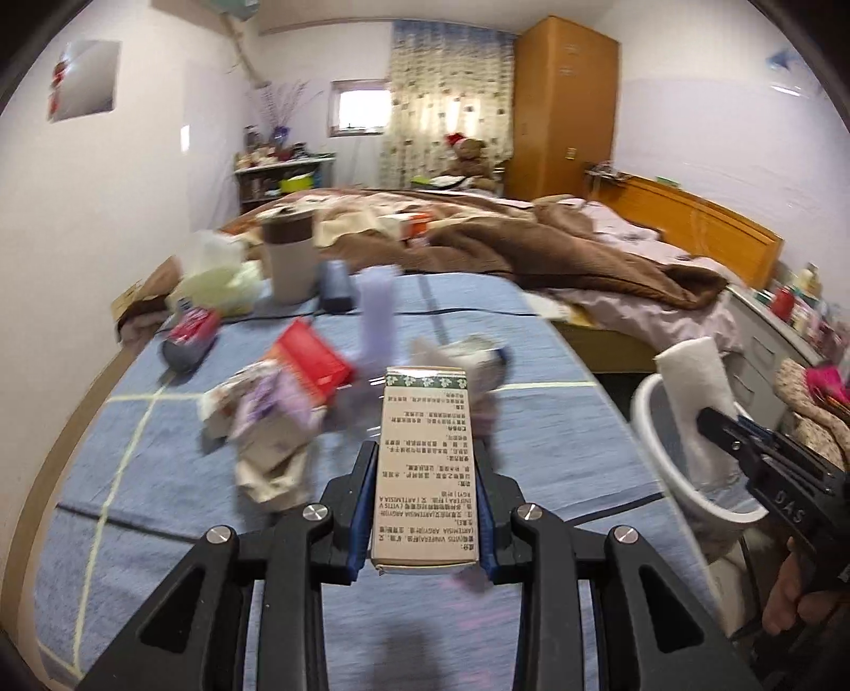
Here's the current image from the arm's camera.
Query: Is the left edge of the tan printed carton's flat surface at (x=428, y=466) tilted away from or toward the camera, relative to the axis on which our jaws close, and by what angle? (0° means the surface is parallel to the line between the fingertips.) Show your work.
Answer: Normal (right, down, forward): x=0.10, y=-0.73, z=-0.68
Line between the fingertips: x=1.00, y=0.01, z=0.03
Result: 5° toward
